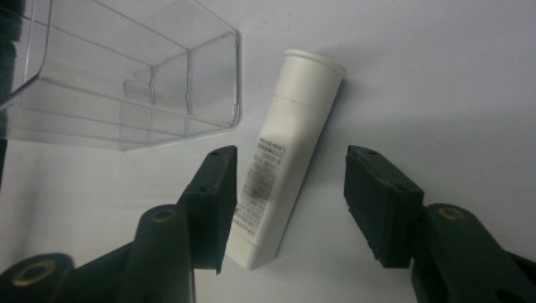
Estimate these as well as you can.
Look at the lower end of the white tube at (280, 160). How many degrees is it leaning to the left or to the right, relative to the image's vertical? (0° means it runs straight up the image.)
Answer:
left by 19 degrees
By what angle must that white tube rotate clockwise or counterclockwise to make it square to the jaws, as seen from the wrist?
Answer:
turn it CCW by 17 degrees
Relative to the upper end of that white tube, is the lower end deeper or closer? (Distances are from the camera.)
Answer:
deeper
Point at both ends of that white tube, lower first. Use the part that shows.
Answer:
(244, 267) and (316, 54)
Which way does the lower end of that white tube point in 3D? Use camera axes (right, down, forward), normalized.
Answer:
(-0.30, 0.93, 0.21)
